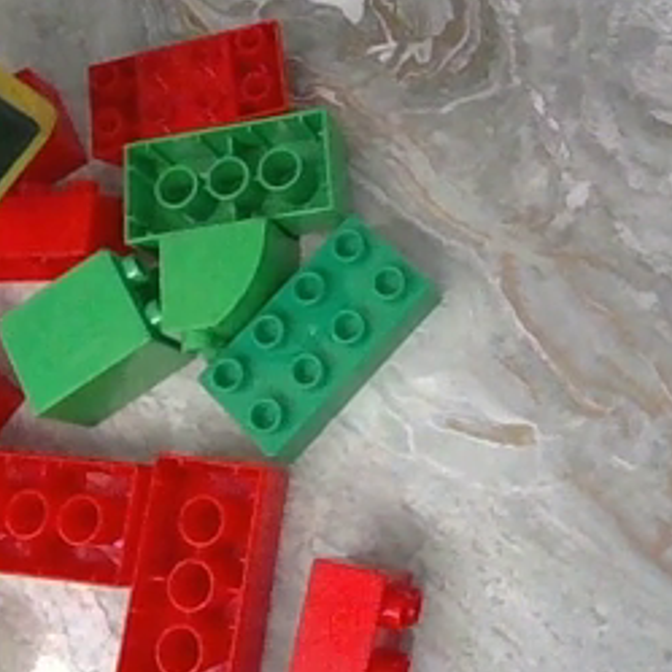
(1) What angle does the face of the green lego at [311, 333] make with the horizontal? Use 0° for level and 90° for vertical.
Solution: 2°
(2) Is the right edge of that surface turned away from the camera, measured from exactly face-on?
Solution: nope
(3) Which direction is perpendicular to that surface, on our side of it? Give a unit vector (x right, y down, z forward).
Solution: [-0.24, -0.17, -0.96]
